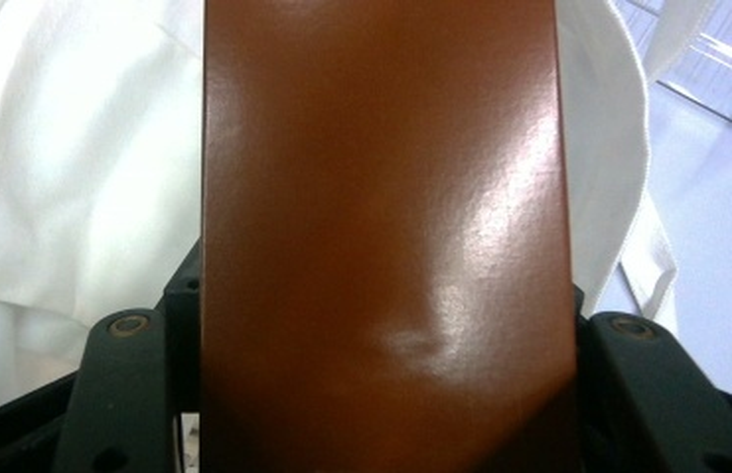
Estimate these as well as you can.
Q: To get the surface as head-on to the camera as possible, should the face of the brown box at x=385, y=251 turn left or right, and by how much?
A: Turn it 8 deg left.
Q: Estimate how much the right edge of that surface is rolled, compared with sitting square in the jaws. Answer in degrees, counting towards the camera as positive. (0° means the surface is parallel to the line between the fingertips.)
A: 2
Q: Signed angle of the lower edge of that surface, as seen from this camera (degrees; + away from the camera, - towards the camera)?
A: -1
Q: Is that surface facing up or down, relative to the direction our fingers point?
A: Up.
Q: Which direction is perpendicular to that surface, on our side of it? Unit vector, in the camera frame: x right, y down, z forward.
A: [0.09, -0.05, -0.99]
